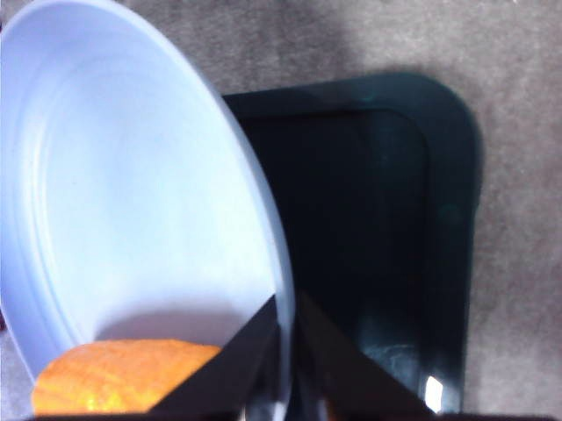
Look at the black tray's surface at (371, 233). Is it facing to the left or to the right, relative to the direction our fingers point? To the left.
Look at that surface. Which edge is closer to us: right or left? The right edge.
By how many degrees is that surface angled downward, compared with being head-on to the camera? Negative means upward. 7
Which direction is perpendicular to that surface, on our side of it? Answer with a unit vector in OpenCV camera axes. (-0.58, 0.06, -0.81)
